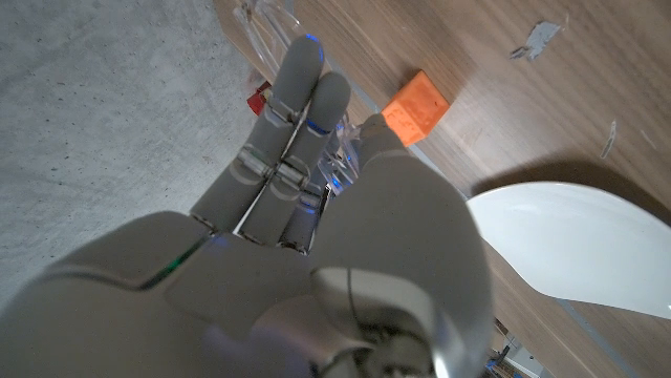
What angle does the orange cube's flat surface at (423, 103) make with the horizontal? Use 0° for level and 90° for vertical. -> 88°.
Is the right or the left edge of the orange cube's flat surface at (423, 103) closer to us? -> Left.
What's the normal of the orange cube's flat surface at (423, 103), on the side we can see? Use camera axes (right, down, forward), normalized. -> [0.28, -0.06, -0.96]
